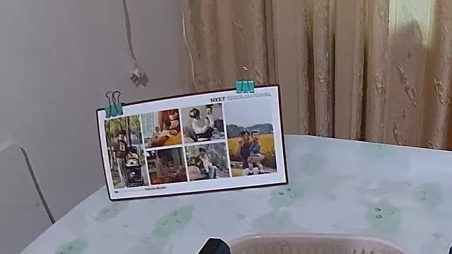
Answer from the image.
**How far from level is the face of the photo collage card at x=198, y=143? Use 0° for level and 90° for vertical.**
72 deg

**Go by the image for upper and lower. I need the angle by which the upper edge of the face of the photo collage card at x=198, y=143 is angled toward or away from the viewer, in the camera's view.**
6 deg toward

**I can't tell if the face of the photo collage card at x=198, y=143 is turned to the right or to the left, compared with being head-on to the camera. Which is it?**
left

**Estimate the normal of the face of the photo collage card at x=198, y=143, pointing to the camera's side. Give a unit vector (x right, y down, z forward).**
(-0.14, 0.05, -0.99)

